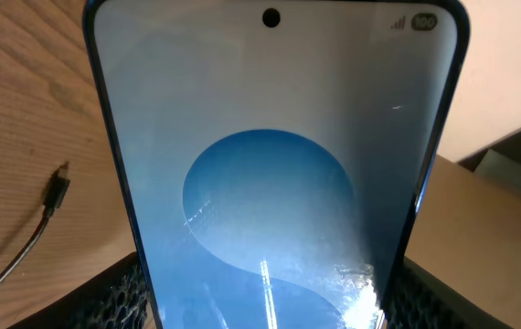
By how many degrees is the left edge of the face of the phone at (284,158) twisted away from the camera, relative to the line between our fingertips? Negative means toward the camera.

2

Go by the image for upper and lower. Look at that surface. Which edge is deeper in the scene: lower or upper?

lower

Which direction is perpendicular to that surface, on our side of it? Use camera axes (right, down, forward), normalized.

(-0.07, 0.40, -0.91)

